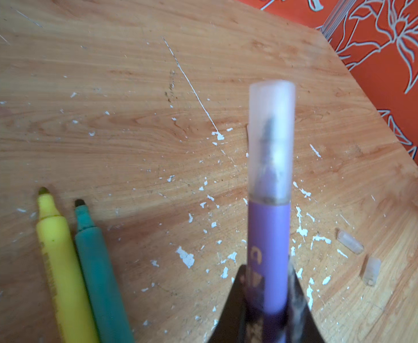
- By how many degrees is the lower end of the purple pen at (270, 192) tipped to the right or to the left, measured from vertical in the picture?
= 0°
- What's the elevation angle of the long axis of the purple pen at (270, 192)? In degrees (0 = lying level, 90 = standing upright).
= 33°
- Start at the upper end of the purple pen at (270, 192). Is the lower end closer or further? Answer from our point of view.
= further
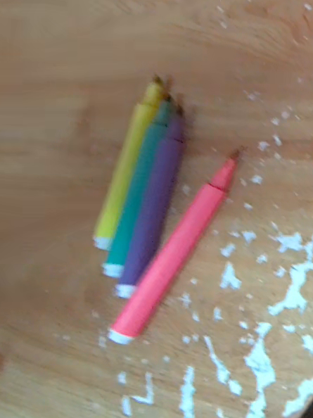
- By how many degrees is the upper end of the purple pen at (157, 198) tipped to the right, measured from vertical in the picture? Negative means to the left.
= 16
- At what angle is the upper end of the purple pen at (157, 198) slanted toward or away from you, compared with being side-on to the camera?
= 14° away
